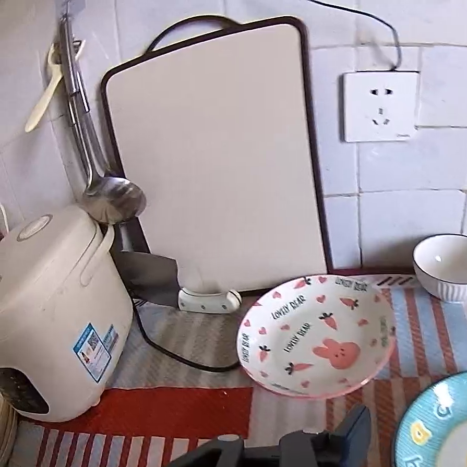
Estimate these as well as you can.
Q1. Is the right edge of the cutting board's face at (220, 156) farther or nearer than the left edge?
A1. nearer

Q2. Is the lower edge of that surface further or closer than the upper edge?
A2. further

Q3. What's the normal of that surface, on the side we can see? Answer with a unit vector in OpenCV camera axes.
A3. (-0.25, 0.46, -0.85)

